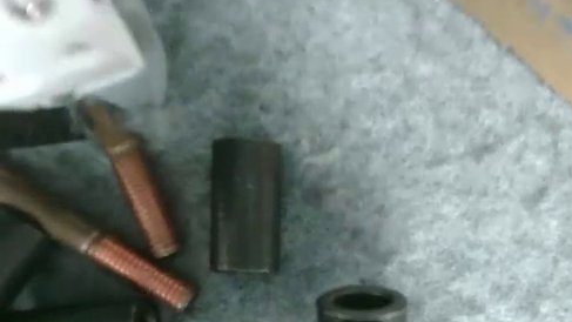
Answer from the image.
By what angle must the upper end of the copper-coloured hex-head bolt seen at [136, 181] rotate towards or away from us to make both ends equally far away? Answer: turn it 19° towards us
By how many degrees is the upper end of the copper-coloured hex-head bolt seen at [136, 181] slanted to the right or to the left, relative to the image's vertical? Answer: 25° to the left
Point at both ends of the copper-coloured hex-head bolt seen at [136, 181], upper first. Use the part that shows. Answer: [99, 101] and [170, 254]
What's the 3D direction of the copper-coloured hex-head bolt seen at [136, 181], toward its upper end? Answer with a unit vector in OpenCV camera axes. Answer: (-0.40, -0.88, 0.26)
